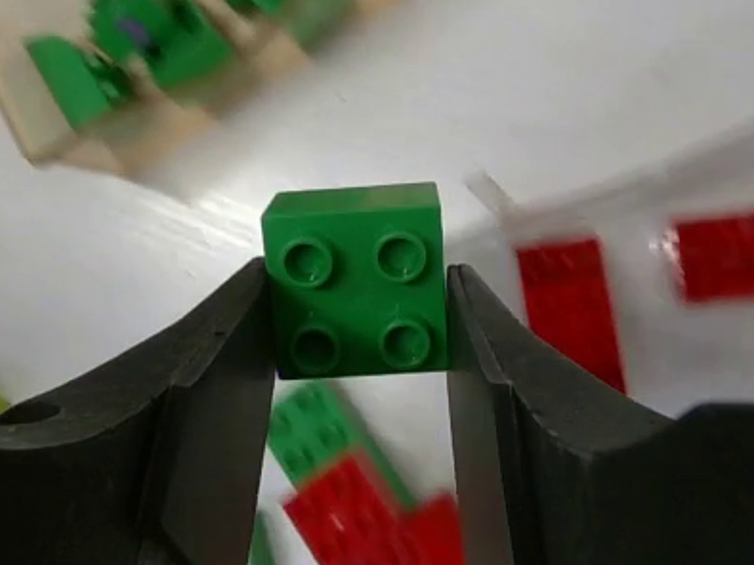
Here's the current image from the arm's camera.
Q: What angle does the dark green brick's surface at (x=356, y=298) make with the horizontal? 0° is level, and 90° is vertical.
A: 22 degrees
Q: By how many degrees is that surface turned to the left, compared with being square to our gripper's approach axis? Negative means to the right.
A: -2
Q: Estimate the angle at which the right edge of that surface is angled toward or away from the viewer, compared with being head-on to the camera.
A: toward by 1 degree
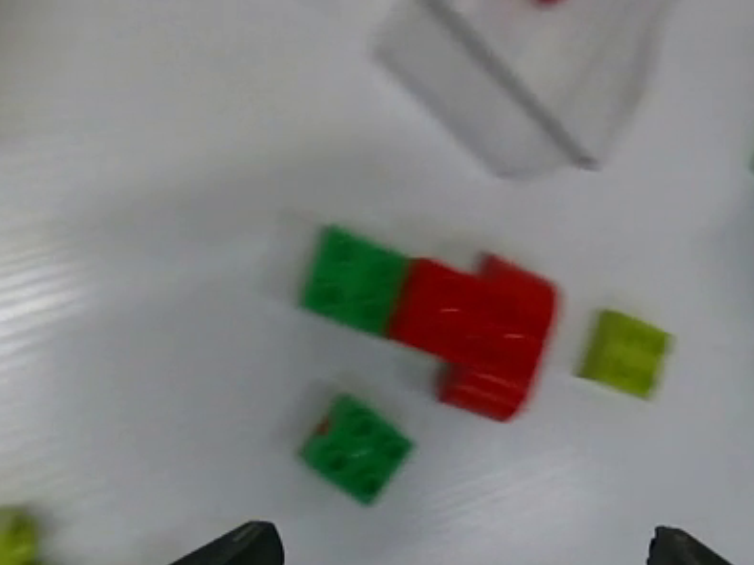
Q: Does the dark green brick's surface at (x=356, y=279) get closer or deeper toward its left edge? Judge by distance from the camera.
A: closer
